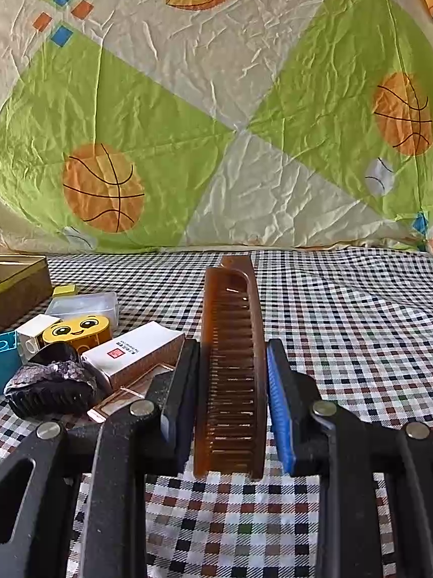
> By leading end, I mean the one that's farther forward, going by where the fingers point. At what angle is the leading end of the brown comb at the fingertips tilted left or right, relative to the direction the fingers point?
0 degrees
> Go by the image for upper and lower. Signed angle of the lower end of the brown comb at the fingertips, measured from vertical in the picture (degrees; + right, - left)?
0
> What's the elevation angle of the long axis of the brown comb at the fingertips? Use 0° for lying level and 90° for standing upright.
31 degrees
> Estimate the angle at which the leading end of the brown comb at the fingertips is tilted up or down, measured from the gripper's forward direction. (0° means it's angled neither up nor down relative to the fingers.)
35 degrees up
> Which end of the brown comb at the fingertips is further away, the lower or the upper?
upper
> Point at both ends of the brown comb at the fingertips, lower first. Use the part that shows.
(232, 479) and (230, 255)
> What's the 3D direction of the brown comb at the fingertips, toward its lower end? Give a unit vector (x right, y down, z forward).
x=-0.02, y=0.81, z=-0.59
